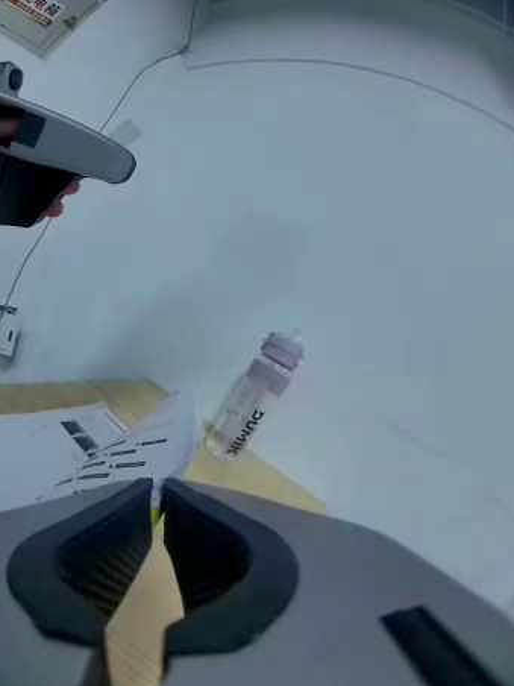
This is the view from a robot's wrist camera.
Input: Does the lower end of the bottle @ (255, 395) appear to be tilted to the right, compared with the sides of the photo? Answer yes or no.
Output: No
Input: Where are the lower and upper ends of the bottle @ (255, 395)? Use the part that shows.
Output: (214, 455) and (292, 330)
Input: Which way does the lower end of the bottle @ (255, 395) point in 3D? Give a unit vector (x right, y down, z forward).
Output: [-0.48, 0.87, -0.05]
